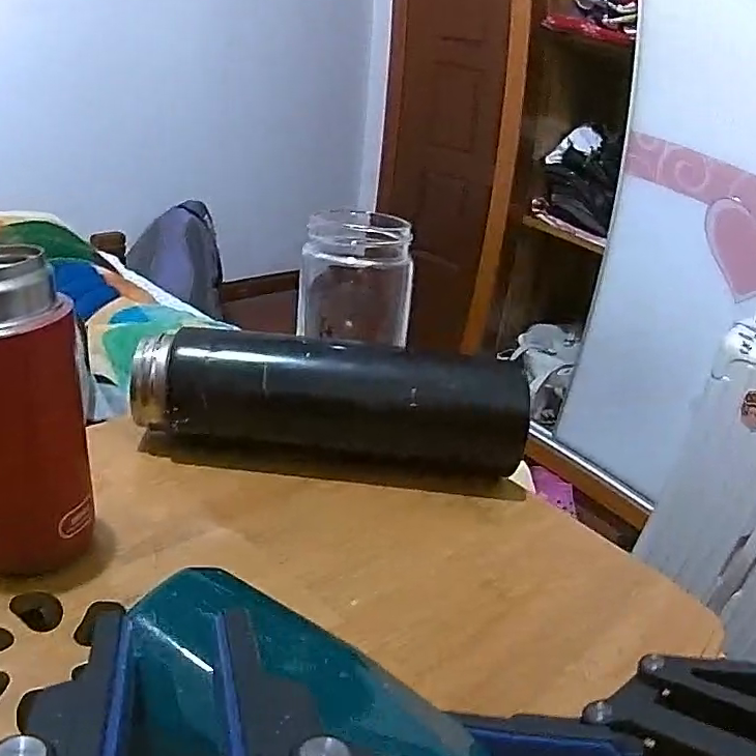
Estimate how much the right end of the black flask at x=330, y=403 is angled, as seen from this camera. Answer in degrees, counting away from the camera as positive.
3
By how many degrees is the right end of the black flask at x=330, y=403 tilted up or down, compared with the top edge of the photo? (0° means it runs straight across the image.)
Down by 7 deg
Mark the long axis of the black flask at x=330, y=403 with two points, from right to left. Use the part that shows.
x=528, y=431 and x=129, y=380
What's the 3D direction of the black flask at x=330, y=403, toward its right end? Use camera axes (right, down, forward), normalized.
x=0.99, y=0.12, z=0.11
